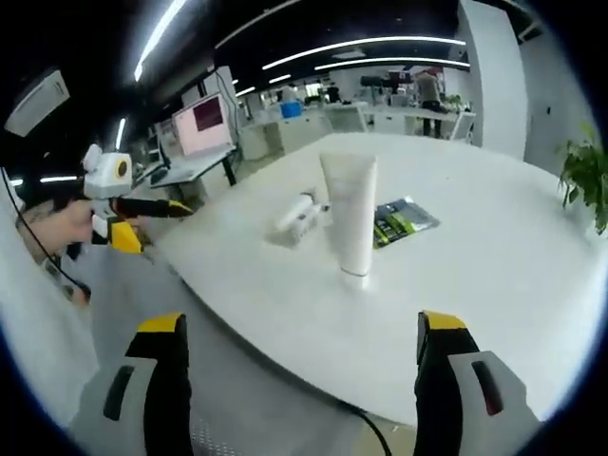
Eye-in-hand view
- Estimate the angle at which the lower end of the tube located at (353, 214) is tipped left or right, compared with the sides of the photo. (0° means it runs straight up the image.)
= right by 3 deg
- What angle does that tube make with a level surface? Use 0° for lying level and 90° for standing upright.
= 86 deg
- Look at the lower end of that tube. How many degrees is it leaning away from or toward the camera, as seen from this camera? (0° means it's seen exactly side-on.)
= away by 33 deg
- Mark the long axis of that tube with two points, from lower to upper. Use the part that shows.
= (355, 279) and (348, 150)
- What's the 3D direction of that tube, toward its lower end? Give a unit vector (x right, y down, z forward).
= x=0.17, y=0.83, z=0.53
